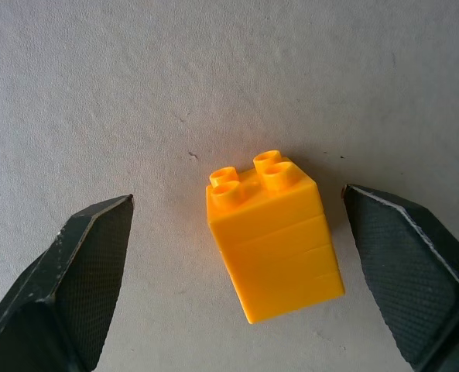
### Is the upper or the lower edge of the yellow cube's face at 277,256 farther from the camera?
lower

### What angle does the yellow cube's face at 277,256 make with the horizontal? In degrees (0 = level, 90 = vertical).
3 degrees

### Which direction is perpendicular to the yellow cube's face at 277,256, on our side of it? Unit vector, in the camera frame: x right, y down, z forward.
[0.04, 0.29, -0.95]

